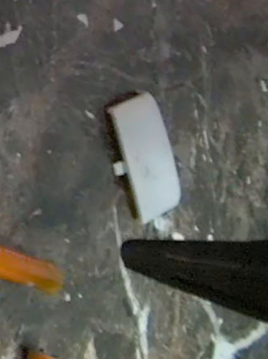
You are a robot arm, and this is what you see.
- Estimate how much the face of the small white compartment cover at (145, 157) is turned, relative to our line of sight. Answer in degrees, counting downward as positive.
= 1
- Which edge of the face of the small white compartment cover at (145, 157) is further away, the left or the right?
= right
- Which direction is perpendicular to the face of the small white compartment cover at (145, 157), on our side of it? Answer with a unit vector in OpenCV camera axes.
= [0.87, 0.04, -0.50]
